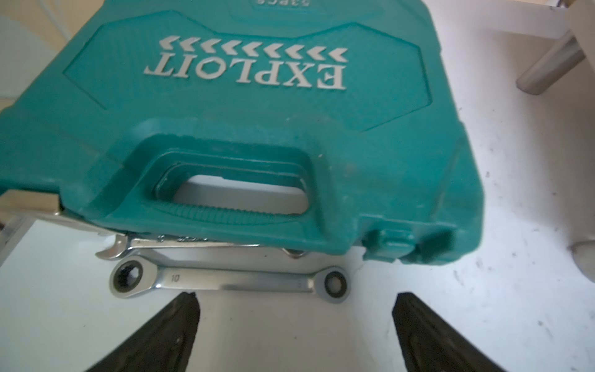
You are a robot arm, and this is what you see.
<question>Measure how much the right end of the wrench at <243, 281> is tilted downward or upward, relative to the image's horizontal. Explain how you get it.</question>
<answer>Ends: right <350, 287>; left <110, 274>
Result: 3° downward</answer>
